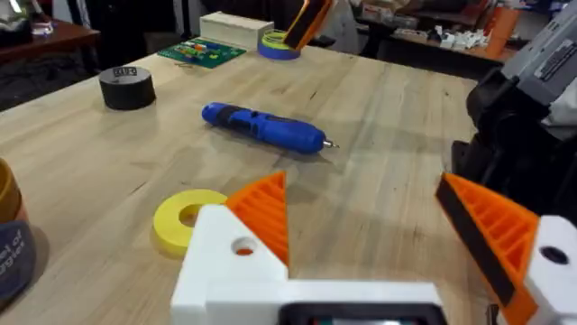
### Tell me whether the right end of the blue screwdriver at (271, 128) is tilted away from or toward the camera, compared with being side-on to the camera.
toward the camera

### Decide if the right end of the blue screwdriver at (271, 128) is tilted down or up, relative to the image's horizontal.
down

